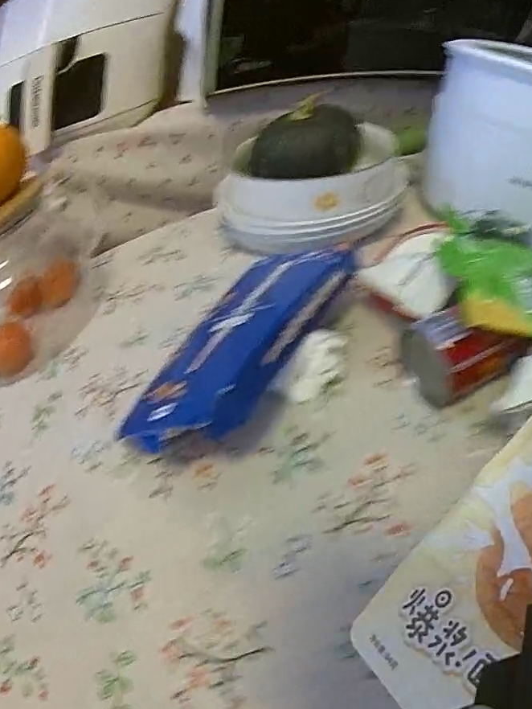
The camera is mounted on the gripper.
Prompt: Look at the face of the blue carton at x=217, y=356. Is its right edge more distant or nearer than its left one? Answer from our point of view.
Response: nearer

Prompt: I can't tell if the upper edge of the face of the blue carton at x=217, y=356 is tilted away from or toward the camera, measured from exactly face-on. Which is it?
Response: away from the camera

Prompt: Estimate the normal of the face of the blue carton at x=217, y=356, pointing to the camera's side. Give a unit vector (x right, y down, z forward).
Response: x=-0.42, y=-0.79, z=-0.44

